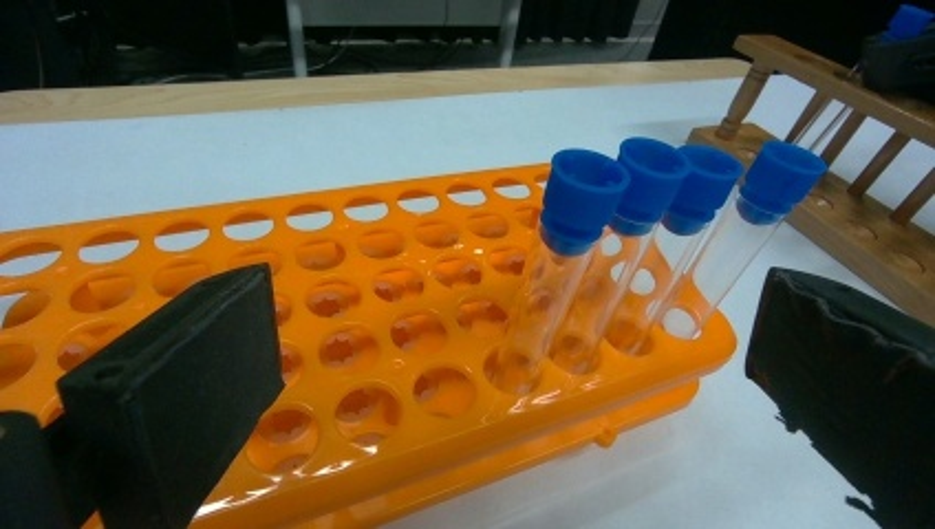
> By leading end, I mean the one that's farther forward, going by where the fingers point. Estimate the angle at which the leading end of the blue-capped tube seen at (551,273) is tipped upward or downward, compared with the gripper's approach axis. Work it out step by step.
Ends: lower (505,391); upper (598,153)
Axis, upper to lower (right, down, forward): x=-0.12, y=0.67, z=0.74
Fingers: x=0.00, y=-0.30, z=0.95
Result: downward by 60°
